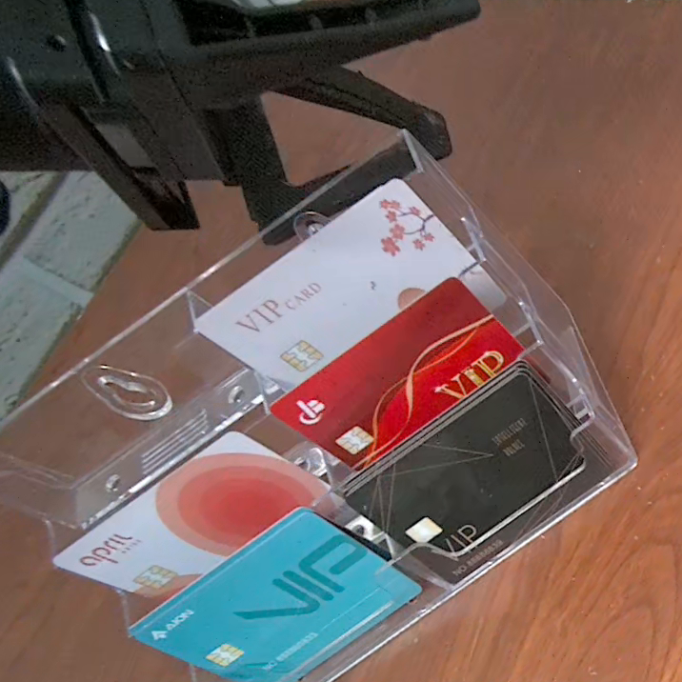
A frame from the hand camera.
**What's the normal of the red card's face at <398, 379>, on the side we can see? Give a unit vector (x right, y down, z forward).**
x=-0.35, y=0.13, z=-0.93

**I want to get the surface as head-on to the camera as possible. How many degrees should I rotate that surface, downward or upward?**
turn it up by 10 degrees

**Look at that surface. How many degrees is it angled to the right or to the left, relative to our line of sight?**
left by 18 degrees

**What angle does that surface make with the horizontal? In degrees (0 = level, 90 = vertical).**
50 degrees

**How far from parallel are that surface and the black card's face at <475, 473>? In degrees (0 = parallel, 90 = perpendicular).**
15 degrees

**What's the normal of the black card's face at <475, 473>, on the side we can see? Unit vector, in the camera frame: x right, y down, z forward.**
x=-0.20, y=0.34, z=-0.92

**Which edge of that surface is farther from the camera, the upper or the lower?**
lower

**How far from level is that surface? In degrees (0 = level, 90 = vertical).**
65 degrees

